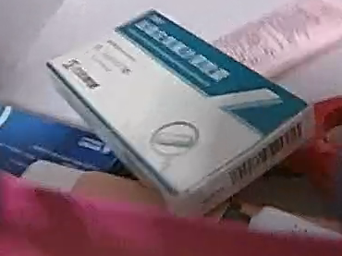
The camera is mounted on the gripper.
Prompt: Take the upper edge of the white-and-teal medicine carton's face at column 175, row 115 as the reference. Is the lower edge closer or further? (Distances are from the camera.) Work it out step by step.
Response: Normal (right, down, forward): [-0.20, -0.70, -0.69]
Result: Closer

